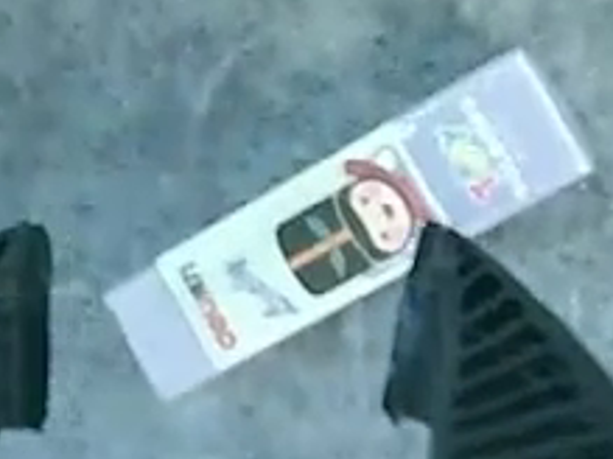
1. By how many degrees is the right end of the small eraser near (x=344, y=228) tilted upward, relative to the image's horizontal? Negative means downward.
32
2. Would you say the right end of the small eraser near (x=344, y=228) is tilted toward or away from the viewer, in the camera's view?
toward the viewer
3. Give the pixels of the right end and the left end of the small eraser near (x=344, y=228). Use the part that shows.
(x=557, y=97) and (x=136, y=356)
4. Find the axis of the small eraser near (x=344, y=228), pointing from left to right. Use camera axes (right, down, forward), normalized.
(0.83, -0.52, -0.19)
